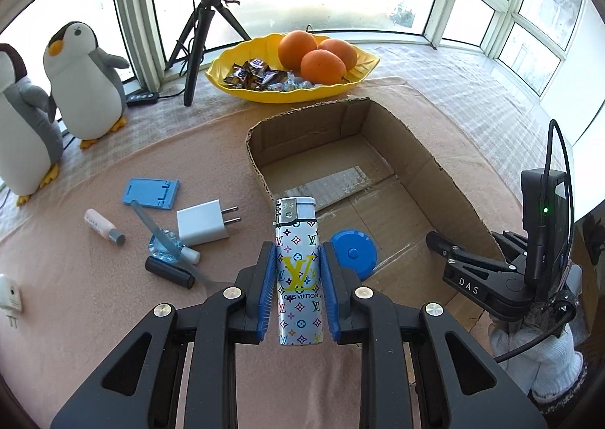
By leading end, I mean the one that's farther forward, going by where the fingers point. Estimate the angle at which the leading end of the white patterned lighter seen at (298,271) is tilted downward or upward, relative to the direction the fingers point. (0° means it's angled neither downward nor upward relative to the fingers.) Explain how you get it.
Ends: upper (294,196); lower (302,345)
Axis, lower to upper (right, down, forward): [-0.06, -0.98, 0.20]
Fingers: [-0.03, -0.37, 0.93]
Result: upward by 57°

